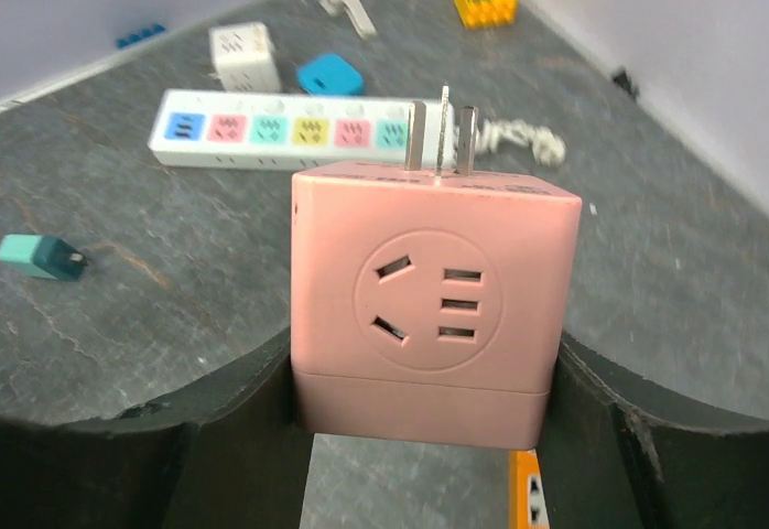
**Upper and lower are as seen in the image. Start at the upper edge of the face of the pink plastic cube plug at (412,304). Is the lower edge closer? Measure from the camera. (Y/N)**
N

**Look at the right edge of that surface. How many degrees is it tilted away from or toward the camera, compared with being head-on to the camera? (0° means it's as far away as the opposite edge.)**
3° toward the camera

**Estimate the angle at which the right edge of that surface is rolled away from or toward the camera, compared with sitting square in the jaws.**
1° toward the camera

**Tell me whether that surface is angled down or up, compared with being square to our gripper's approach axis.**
up

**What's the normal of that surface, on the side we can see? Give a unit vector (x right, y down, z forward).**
[-0.11, 0.29, -0.95]

